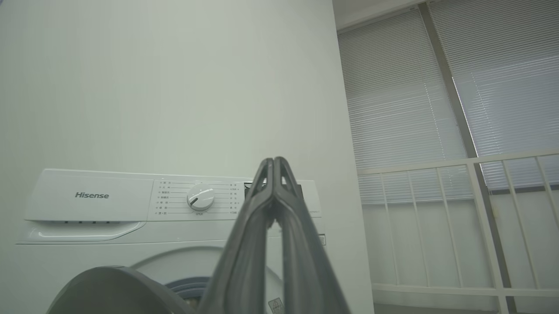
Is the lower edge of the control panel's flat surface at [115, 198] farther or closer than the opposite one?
Closer

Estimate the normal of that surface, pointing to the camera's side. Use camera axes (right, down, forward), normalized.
(0.42, -0.36, -0.83)

